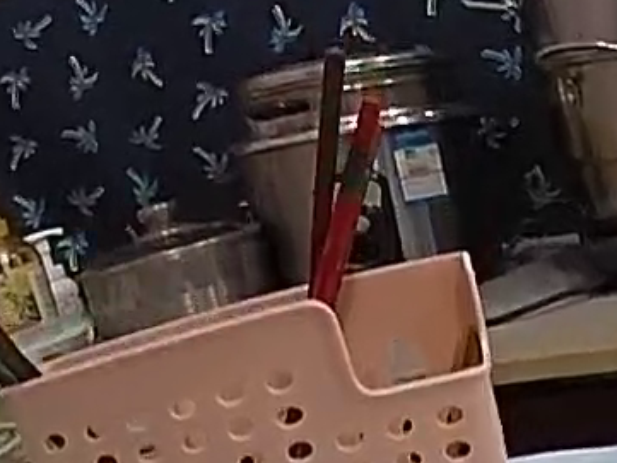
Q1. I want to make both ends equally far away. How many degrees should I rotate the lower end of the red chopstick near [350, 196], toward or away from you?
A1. turn it toward me by 5 degrees

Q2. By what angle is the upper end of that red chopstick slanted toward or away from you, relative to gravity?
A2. toward by 3 degrees

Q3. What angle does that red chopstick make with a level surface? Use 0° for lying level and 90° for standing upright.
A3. 63 degrees

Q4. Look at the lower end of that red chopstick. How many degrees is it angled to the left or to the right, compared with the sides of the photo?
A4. left by 15 degrees

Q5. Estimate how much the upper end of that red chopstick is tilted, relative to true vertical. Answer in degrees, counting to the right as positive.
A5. 27

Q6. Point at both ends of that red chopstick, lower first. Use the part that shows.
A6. [323, 301] and [378, 92]

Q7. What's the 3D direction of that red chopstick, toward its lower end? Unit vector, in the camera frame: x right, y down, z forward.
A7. [-0.21, 0.97, 0.12]

